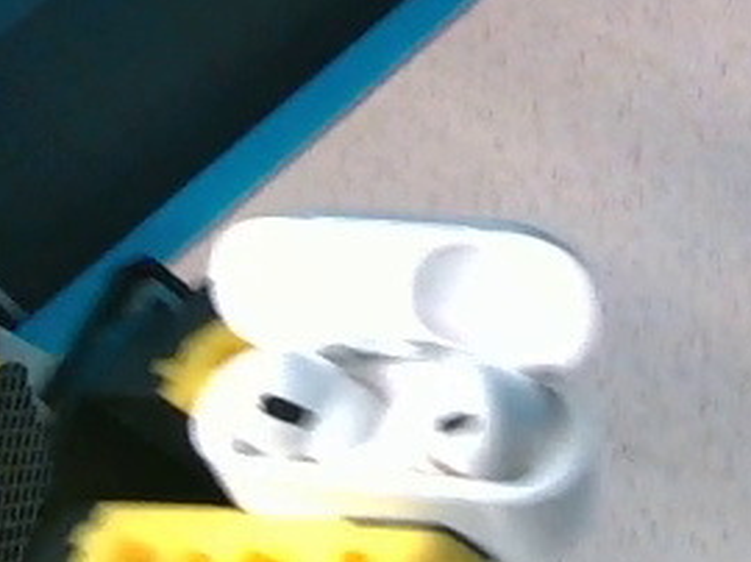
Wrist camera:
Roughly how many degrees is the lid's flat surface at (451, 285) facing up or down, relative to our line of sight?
Down by 13 degrees
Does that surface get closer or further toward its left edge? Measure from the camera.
Further
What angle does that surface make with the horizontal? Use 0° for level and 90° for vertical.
50 degrees
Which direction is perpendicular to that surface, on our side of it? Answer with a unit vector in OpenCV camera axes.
x=-0.32, y=0.21, z=-0.92
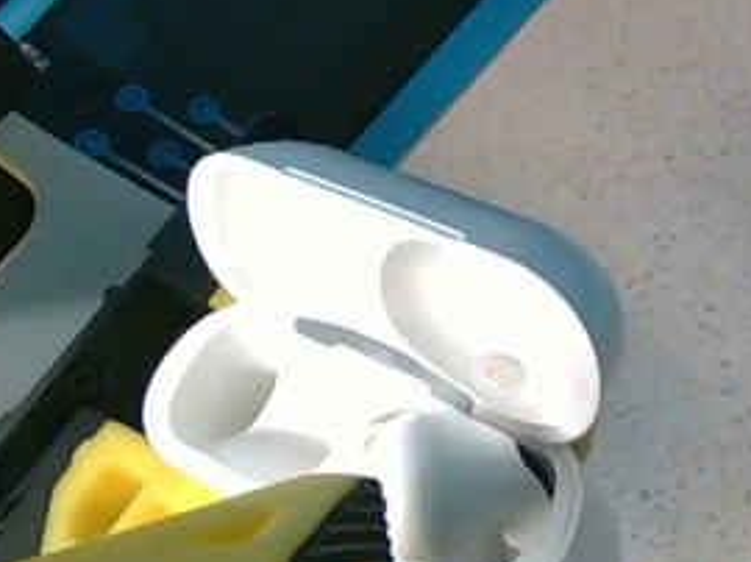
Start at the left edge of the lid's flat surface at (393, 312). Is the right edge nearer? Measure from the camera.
Yep
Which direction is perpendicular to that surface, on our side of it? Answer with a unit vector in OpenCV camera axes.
x=-0.70, y=0.39, z=-0.59
